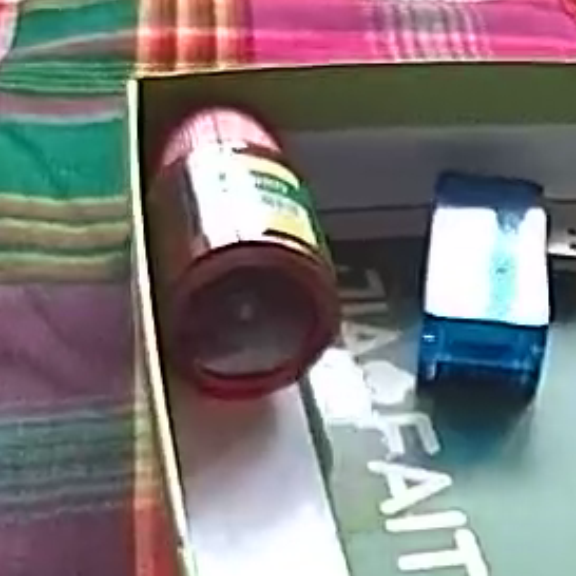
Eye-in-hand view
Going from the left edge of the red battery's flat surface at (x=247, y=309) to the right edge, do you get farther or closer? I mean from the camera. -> farther
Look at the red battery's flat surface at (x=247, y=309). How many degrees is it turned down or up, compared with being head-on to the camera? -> down by 30 degrees
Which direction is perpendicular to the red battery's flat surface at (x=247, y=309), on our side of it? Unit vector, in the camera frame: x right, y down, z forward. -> x=0.18, y=0.48, z=-0.86
